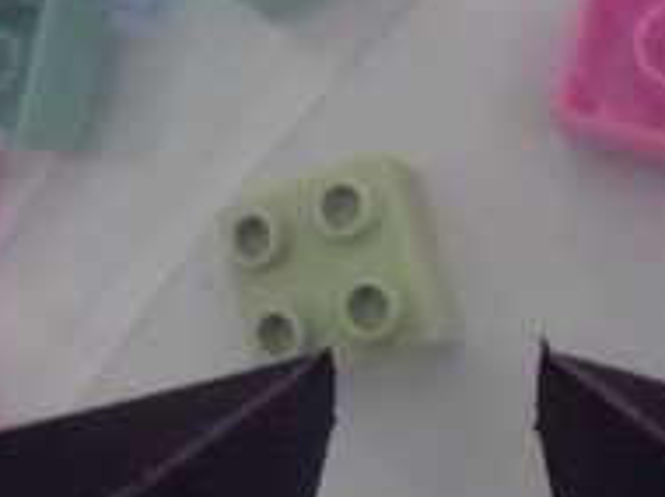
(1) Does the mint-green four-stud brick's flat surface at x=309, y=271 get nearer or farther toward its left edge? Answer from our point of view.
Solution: Farther.
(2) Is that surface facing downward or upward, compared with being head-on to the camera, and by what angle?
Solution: 0 degrees.
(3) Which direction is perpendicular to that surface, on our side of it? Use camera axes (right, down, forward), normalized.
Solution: (-0.34, -0.02, -0.94)
